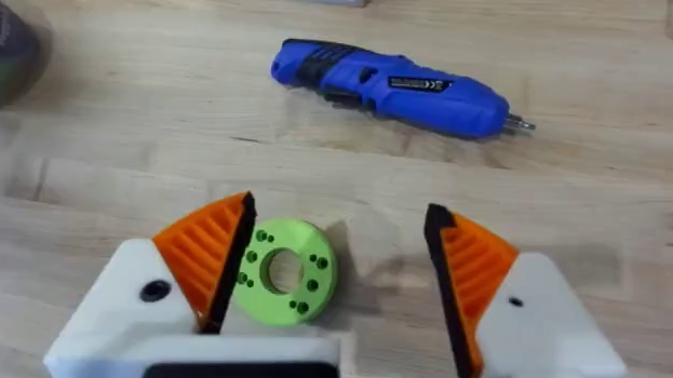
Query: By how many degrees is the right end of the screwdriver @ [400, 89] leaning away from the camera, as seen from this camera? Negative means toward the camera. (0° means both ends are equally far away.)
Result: -13
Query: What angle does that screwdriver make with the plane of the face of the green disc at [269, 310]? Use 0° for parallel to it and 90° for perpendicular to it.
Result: 2 degrees
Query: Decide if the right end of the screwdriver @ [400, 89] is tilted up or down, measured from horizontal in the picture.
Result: Down
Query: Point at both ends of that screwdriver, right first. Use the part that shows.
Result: [534, 130] and [274, 51]
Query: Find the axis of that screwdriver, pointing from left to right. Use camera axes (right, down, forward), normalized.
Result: x=0.89, y=0.36, z=-0.27
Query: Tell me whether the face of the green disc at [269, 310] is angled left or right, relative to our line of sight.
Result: Left
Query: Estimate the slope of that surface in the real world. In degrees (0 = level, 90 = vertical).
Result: 0 degrees
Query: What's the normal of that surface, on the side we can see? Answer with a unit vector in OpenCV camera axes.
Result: x=-0.16, y=-0.21, z=-0.96
